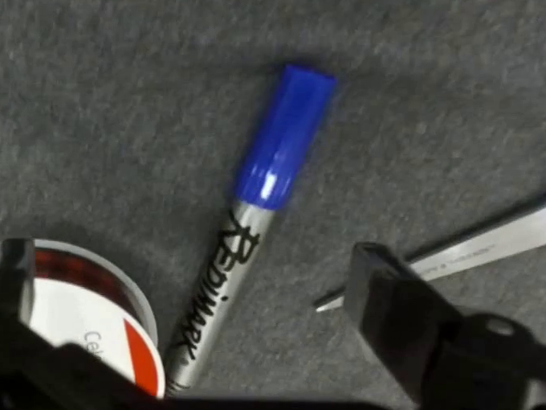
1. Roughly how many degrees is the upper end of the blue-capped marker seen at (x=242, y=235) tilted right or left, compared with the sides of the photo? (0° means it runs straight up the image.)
24° right
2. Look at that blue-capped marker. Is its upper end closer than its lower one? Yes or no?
yes
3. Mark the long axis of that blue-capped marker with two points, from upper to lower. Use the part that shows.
(x=315, y=71) and (x=171, y=394)
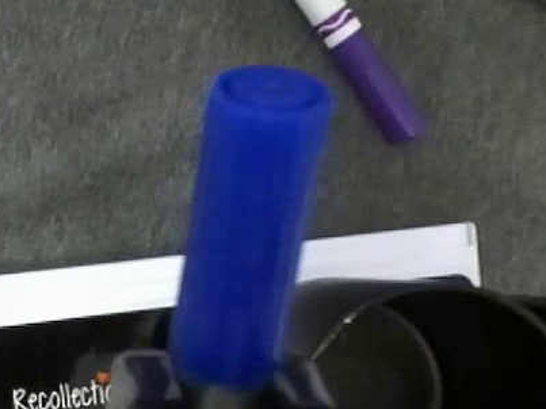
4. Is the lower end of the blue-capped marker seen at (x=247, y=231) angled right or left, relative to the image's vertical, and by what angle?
9° left
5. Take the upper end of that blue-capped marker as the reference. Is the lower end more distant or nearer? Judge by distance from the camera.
more distant
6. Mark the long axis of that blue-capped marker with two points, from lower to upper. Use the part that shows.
(x=221, y=390) and (x=273, y=66)
